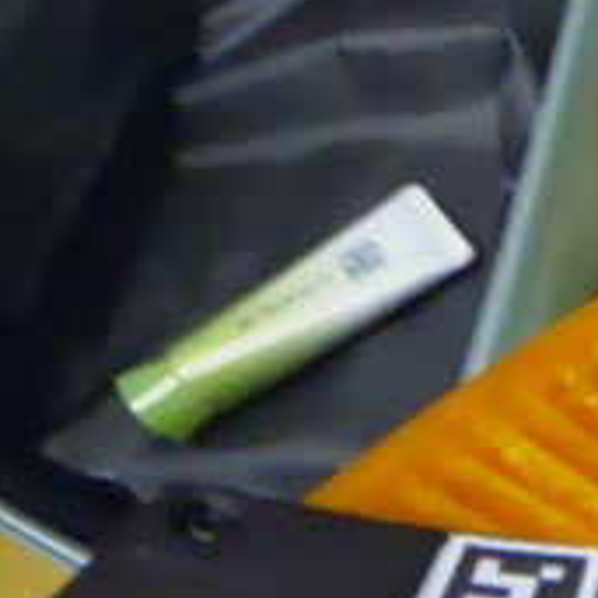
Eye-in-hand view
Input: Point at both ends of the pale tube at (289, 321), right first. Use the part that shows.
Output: (445, 216) and (137, 420)
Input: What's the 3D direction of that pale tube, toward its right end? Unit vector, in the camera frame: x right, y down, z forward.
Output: (0.77, -0.60, -0.21)
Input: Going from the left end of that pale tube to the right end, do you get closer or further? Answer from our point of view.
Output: closer
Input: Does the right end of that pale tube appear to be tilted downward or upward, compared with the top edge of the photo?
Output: up
